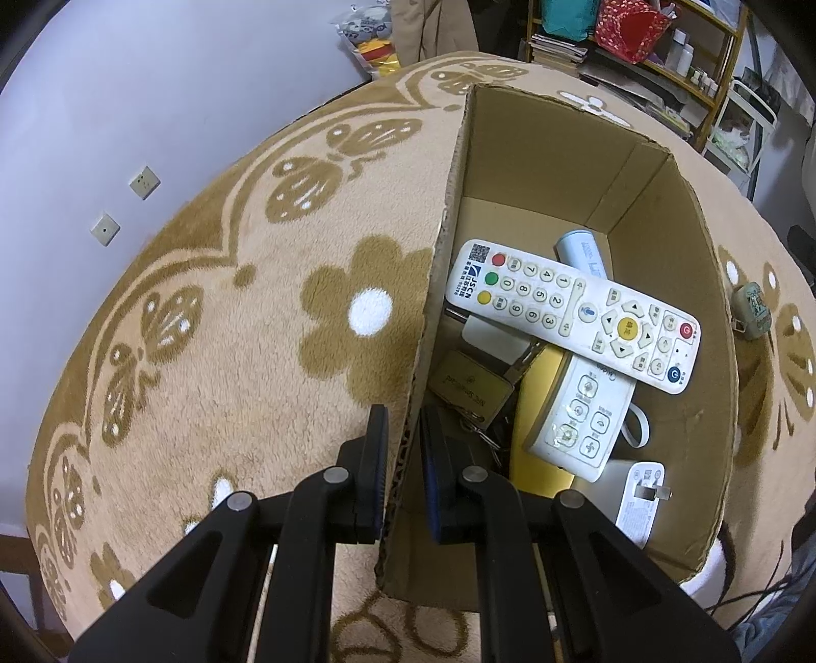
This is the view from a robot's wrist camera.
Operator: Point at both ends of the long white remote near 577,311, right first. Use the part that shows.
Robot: 694,366 and 452,265
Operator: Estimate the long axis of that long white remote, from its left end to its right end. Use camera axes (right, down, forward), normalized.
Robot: x=0.78, y=0.37, z=-0.50
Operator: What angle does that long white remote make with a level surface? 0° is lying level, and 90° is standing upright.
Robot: 13 degrees
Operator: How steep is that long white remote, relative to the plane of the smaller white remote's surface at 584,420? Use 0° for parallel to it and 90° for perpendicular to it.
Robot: 20 degrees
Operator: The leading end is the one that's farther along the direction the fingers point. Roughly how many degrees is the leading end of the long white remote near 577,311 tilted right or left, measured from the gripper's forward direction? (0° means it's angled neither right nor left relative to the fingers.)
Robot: left by 52 degrees
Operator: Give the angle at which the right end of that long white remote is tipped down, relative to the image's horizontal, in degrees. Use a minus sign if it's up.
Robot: 23
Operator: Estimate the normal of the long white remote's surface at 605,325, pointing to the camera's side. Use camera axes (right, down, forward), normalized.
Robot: x=-0.51, y=-0.13, z=-0.85
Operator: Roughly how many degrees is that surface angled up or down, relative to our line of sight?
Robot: up by 9 degrees
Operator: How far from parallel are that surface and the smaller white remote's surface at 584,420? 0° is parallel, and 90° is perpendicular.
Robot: 28 degrees
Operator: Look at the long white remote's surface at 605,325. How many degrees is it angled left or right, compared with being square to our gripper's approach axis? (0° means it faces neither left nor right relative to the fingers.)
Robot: left by 35 degrees
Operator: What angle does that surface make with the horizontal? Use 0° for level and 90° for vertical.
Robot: 28 degrees
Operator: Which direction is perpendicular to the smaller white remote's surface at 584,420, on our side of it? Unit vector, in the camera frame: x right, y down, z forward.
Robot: x=-0.06, y=-0.25, z=-0.97
